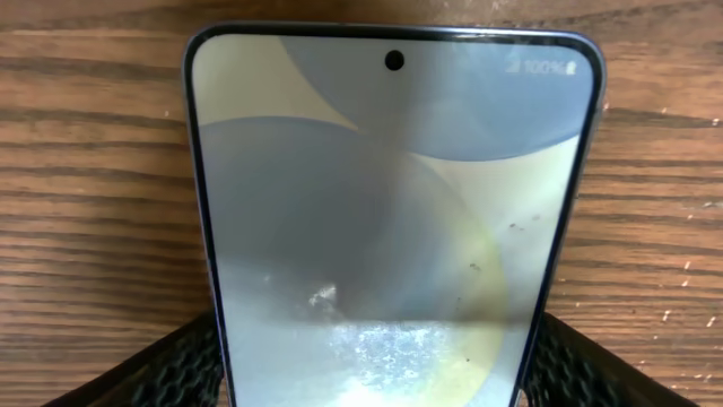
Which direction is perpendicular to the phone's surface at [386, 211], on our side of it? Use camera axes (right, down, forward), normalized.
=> (0.00, 0.38, -0.93)
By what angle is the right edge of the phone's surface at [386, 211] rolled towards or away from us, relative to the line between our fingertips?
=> 0°
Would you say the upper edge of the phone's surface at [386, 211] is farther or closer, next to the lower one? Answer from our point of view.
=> closer
